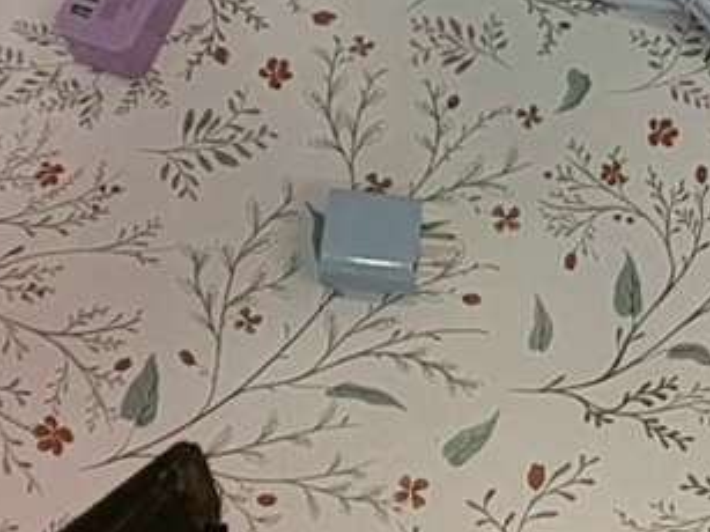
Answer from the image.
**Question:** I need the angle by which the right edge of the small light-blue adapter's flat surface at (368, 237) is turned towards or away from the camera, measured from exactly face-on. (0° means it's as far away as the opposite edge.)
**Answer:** towards by 1°

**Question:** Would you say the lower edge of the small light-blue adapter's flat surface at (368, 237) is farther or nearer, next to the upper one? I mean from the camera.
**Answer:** nearer

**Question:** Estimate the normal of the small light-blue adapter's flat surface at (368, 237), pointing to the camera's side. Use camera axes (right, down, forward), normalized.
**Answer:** x=-0.04, y=-0.28, z=-0.96

